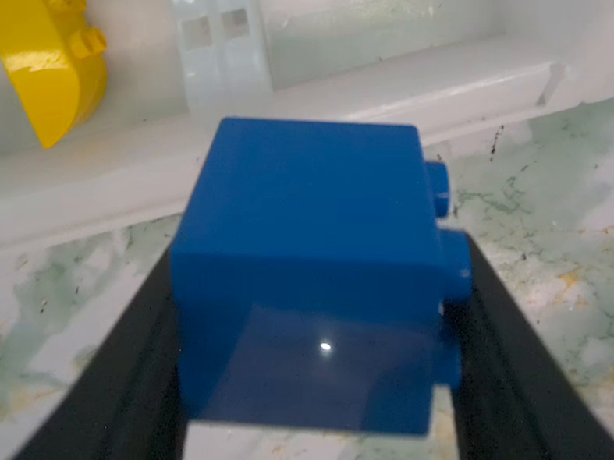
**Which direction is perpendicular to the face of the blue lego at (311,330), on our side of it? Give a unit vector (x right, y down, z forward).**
[-0.05, 0.58, -0.81]

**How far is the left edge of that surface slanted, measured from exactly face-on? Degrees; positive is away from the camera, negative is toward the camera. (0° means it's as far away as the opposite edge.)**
3

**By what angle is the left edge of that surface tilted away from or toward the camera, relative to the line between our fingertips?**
2° away from the camera

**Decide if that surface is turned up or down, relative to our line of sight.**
down

